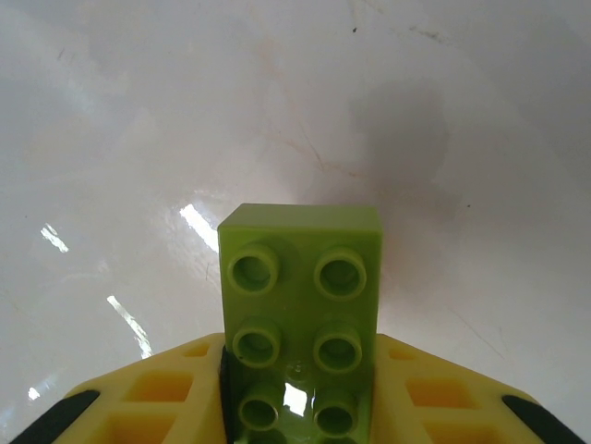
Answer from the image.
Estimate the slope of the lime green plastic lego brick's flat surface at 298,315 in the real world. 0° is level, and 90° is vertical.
9°.
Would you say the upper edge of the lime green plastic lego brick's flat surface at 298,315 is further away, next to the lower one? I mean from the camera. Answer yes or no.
No.
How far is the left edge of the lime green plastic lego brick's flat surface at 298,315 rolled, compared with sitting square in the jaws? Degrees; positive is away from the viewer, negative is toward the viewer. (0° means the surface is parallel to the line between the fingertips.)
5
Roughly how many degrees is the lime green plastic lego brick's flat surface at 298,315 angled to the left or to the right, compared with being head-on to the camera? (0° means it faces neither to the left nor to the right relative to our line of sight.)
Left by 6°.
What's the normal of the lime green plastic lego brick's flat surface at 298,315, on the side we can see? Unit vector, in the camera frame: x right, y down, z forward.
[-0.09, 0.23, -0.97]
